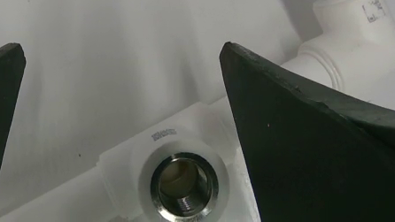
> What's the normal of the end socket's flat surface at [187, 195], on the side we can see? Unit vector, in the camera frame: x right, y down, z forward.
(0.21, -0.05, -0.98)
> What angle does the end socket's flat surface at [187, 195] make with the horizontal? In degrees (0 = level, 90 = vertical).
11°
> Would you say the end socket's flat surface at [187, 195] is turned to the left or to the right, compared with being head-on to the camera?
Right
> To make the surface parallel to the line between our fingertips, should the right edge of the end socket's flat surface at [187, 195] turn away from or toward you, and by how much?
Turn it toward me by 1°
